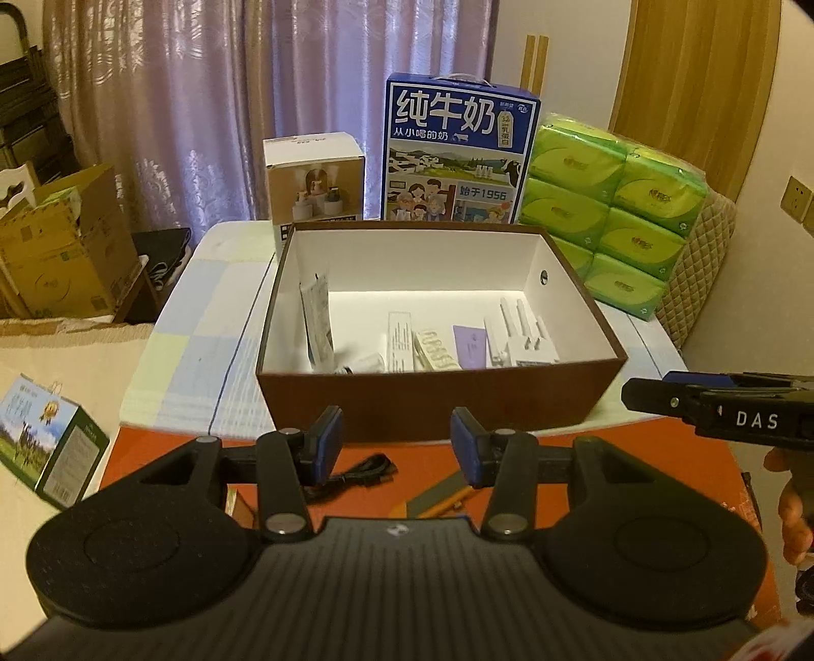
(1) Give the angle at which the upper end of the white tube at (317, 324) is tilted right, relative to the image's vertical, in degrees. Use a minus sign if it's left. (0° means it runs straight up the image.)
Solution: -6
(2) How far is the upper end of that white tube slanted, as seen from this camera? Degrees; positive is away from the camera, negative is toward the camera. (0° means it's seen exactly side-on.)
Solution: -41
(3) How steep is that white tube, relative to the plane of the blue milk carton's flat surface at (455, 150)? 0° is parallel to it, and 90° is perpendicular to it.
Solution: 4 degrees
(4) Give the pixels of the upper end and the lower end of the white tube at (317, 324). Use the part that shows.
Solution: (312, 274) and (323, 374)
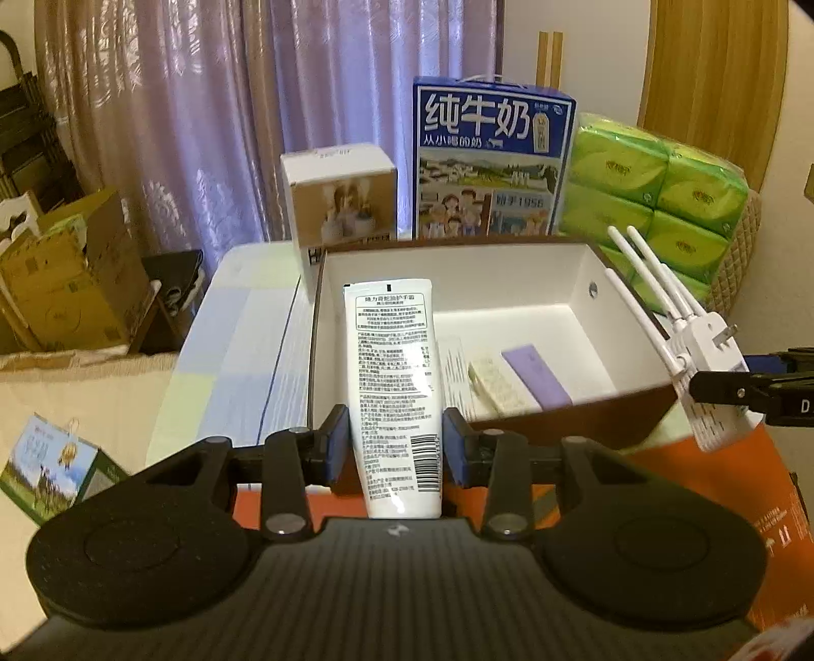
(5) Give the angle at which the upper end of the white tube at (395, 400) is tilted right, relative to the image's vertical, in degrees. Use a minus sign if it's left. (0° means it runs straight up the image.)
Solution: -4
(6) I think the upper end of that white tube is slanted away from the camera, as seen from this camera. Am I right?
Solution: yes
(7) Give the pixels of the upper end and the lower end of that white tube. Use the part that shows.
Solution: (387, 280) and (403, 520)
